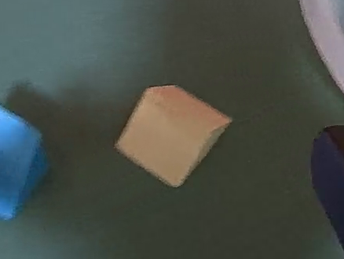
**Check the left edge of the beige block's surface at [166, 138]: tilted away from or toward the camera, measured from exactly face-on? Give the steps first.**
Normal (right, down, forward): (-0.35, 0.18, -0.92)
Result: away

